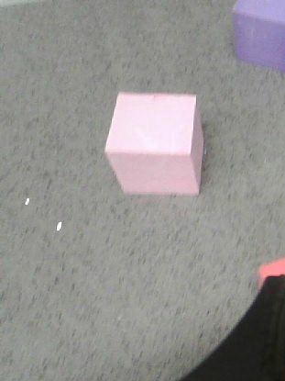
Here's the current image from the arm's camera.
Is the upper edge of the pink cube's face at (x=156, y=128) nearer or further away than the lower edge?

Further away.

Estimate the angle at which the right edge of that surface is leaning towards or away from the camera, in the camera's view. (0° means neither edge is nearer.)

Towards the camera by 13 degrees.

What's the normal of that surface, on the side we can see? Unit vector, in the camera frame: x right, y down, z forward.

[-0.20, -0.55, -0.81]

